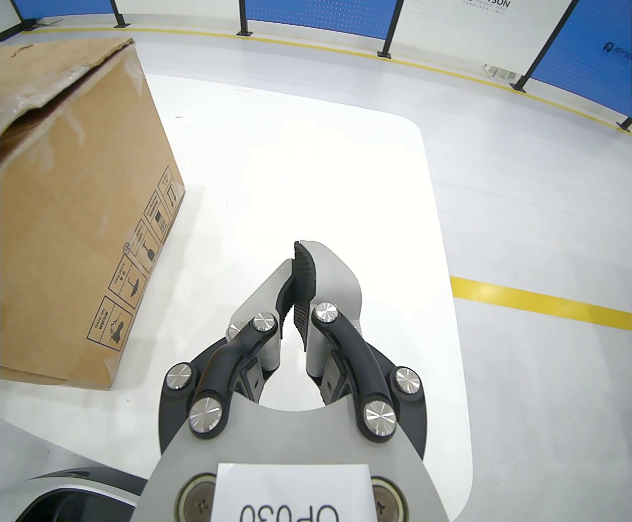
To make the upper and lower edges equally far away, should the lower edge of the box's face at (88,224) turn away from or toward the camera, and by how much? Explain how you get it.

Normal (right, down, forward): (0.99, 0.10, 0.13)
Result: turn it 6 degrees toward the camera

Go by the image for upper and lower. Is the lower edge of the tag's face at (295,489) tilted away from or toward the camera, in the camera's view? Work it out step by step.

Normal (right, down, forward): (0.04, -0.82, -0.58)
Result: toward

